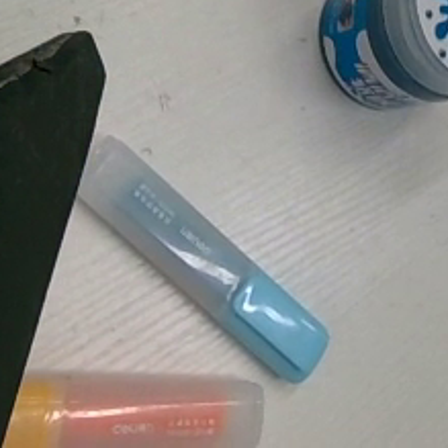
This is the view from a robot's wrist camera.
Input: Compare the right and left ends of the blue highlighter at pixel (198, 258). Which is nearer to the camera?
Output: the left end
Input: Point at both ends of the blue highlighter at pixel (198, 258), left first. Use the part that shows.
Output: (86, 153) and (315, 366)
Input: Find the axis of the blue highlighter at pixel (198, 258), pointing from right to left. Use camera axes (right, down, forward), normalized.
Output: x=-0.72, y=-0.66, z=-0.21
